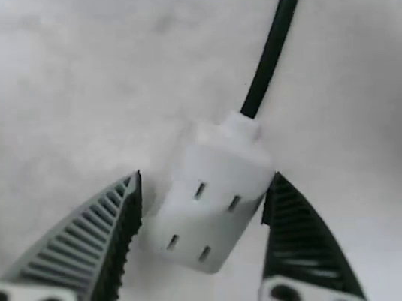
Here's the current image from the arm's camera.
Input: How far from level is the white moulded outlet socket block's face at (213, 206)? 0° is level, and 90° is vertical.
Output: 3 degrees.
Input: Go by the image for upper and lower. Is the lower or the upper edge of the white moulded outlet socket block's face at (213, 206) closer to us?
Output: The upper edge.
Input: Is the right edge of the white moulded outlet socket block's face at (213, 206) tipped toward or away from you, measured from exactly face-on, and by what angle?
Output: 7 degrees away from me.
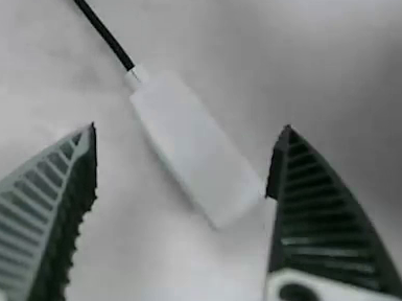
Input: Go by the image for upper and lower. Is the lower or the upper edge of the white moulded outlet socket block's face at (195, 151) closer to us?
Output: The upper edge.
